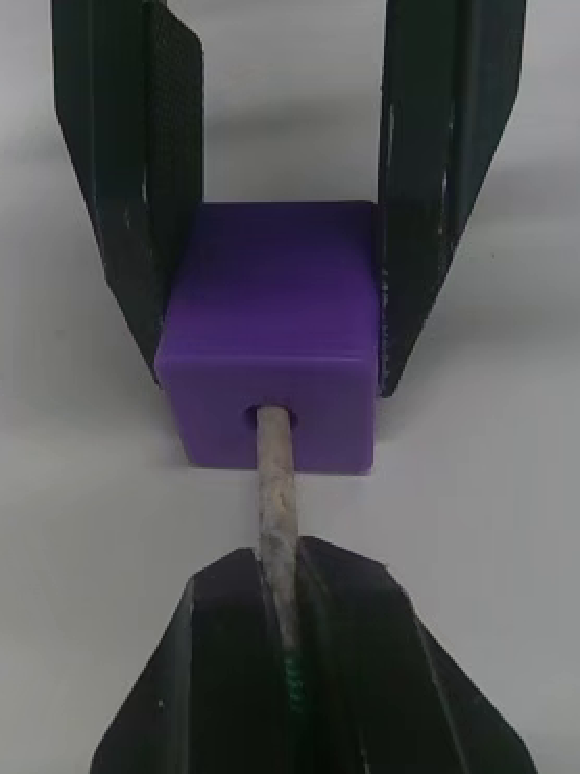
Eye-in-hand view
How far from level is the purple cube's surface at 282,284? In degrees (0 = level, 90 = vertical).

4 deg

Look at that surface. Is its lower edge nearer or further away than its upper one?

Nearer

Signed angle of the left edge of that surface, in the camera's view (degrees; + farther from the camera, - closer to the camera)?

7

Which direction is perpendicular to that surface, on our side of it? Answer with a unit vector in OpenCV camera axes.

(-0.07, -0.63, -0.77)

